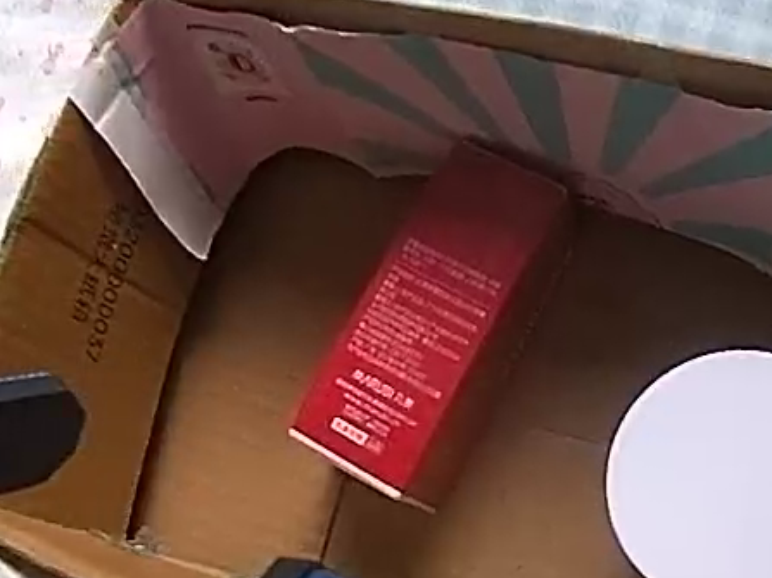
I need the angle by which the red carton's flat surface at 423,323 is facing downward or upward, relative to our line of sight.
up by 17 degrees
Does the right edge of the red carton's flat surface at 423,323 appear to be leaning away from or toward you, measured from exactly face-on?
toward
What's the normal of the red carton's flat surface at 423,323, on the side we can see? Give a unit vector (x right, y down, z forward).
[-0.30, -0.32, -0.90]
